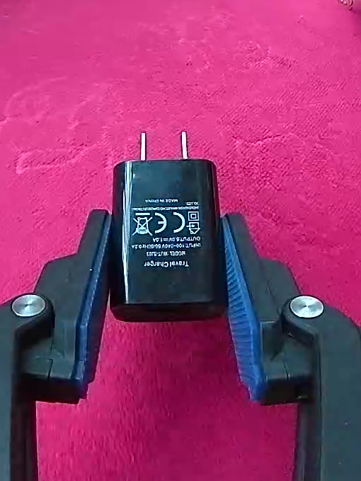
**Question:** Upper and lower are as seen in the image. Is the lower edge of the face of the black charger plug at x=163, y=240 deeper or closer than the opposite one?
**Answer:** Closer

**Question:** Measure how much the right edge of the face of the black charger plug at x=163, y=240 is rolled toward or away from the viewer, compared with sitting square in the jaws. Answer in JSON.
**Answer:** {"direction": "toward", "degrees": 2}

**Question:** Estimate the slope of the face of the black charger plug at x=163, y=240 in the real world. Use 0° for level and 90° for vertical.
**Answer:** 10 deg

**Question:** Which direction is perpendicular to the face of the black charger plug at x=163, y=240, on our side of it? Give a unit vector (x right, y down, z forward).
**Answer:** (0.02, -0.32, -0.95)

